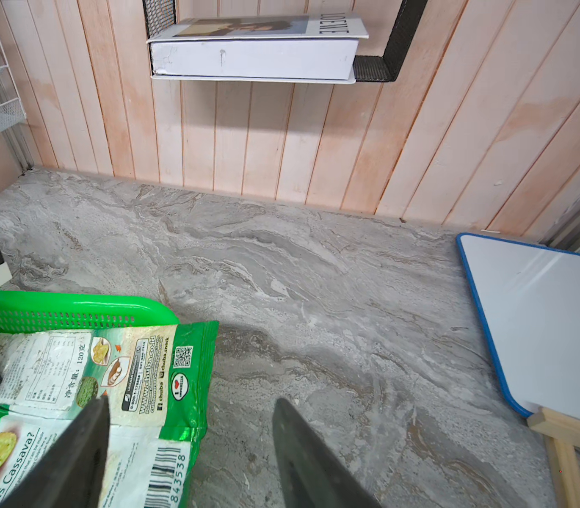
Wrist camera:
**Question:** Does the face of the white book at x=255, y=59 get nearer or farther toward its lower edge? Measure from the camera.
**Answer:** farther

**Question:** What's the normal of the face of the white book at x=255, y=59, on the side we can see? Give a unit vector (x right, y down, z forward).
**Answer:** x=-0.07, y=0.69, z=-0.72

